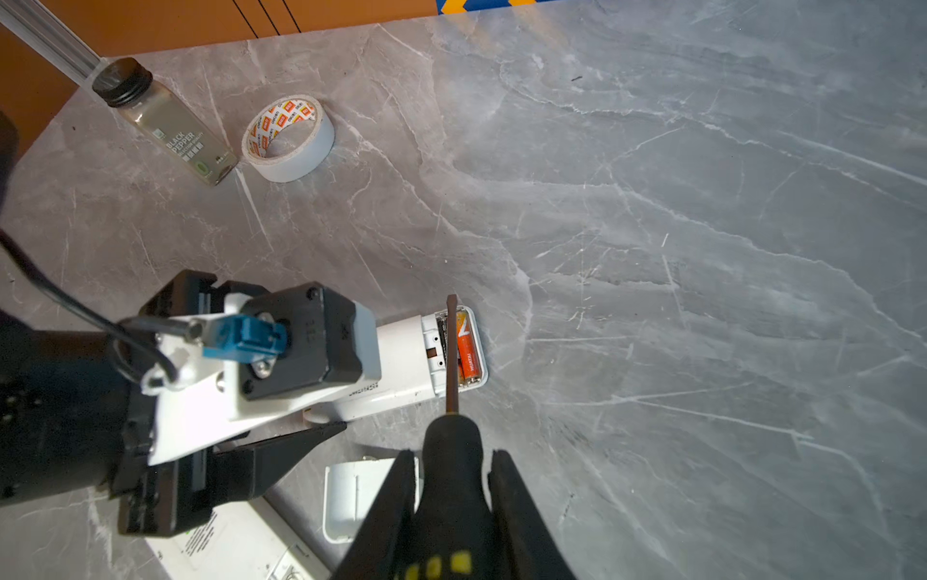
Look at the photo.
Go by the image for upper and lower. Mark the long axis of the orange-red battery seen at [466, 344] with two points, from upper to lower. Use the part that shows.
[461, 310] and [472, 378]
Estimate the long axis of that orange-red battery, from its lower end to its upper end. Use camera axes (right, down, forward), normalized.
x=-0.17, y=-0.88, z=0.44
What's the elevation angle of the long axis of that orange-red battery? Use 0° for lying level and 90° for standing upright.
1 degree
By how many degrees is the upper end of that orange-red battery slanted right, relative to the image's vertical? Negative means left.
-9
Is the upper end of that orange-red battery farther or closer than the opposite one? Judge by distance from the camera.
farther
